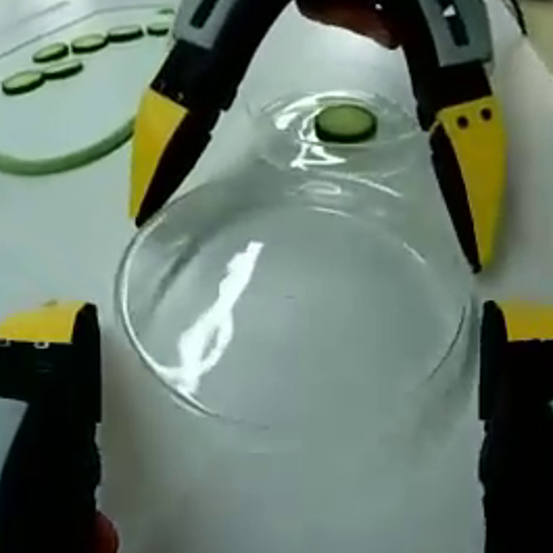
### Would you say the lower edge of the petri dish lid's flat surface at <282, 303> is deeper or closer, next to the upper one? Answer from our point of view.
Closer.

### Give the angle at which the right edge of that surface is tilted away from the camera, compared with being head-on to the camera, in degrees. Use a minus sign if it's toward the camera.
-1

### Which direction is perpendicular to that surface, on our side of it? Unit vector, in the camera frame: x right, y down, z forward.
(-0.02, -0.66, -0.75)

